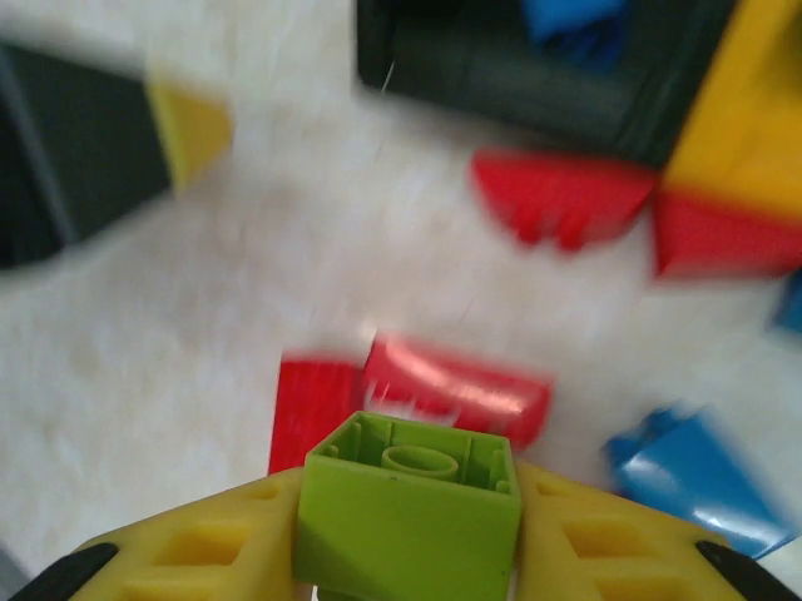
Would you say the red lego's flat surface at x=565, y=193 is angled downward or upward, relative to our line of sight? upward
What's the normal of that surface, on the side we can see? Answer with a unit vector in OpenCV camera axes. (-0.31, -0.19, -0.93)
